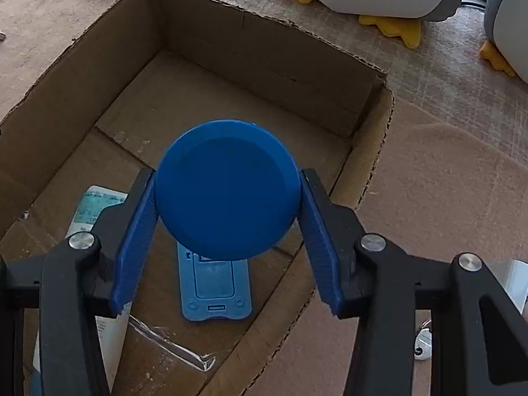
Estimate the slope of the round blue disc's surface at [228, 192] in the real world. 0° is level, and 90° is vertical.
27°
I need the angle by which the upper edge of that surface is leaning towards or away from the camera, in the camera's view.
11° towards the camera
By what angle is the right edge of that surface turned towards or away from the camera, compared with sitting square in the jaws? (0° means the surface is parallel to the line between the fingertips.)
2° towards the camera
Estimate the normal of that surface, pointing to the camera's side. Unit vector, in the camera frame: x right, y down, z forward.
x=0.09, y=0.21, z=-0.97
